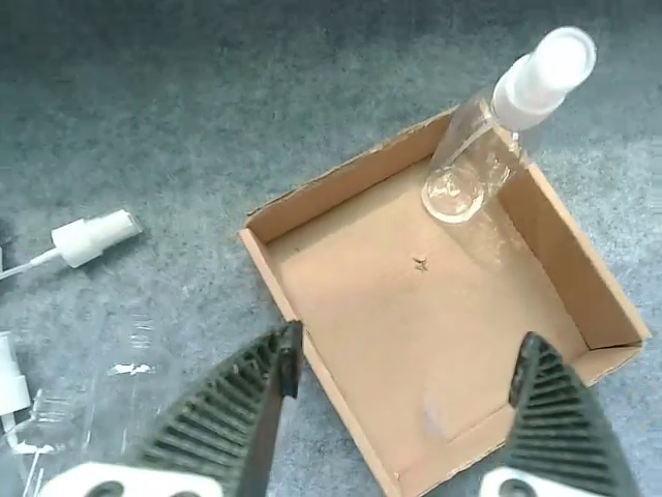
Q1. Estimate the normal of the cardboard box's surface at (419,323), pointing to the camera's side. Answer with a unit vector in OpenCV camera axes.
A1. x=0.02, y=-0.24, z=-0.97

